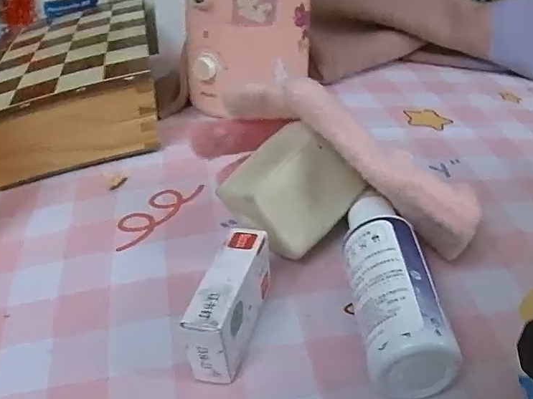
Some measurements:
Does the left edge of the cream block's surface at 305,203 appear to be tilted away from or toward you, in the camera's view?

toward

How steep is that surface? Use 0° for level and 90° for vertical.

65 degrees

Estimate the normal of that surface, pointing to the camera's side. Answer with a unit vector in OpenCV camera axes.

(0.38, 0.10, -0.92)

